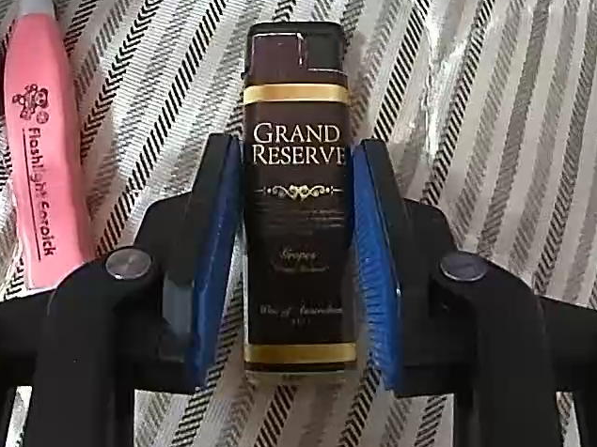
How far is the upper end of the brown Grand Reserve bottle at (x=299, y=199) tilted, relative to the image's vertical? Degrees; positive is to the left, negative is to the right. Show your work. Ends: upper (x=297, y=22); lower (x=300, y=375)
Result: 1
